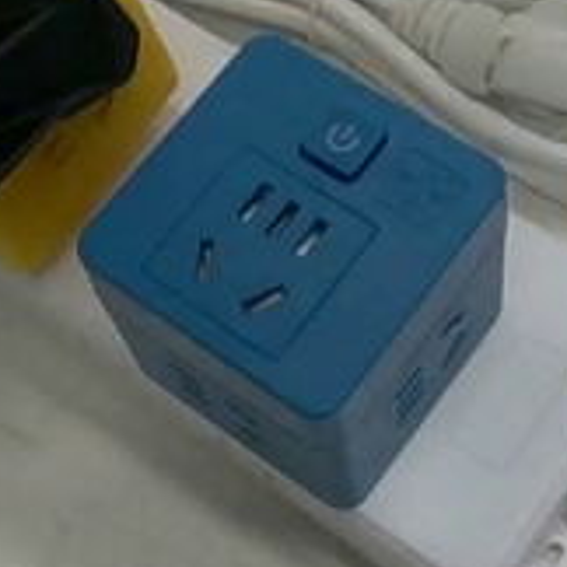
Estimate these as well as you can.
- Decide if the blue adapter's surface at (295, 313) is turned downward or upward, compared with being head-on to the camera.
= Upward.
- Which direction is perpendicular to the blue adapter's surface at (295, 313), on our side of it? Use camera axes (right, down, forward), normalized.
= x=-0.13, y=-0.38, z=-0.92
